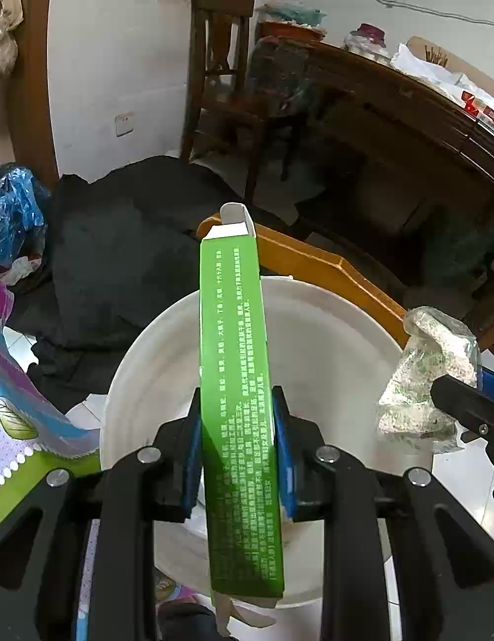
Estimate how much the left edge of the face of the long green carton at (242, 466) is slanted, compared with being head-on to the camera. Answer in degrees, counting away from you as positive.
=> 4
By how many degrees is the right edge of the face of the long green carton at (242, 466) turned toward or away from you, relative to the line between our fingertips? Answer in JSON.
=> {"direction": "toward", "degrees": 5}
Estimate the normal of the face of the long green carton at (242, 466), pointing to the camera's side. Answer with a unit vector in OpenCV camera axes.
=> (-0.06, -0.37, -0.93)
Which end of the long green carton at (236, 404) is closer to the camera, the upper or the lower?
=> the lower end
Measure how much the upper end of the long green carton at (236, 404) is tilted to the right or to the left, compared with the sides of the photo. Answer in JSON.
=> {"direction": "left", "degrees": 3}
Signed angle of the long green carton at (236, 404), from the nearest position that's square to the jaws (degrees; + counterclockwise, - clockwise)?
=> 4
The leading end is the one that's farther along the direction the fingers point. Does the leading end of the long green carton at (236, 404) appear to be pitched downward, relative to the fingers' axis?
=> nope
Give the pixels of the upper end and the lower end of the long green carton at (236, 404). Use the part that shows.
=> (227, 203) and (248, 599)
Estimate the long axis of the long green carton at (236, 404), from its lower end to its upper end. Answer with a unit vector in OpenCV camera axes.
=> (-0.06, -0.92, 0.38)
